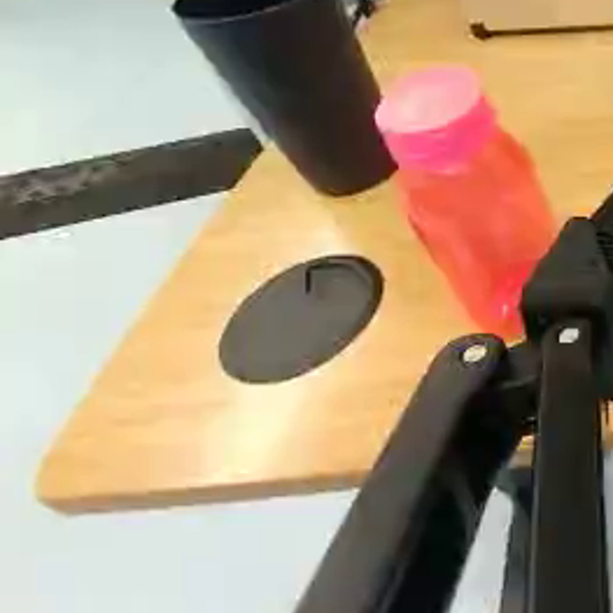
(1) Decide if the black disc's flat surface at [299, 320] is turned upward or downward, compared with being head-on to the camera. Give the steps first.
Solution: Normal (right, down, forward): x=-0.47, y=-0.56, z=-0.69
Result: Upward.
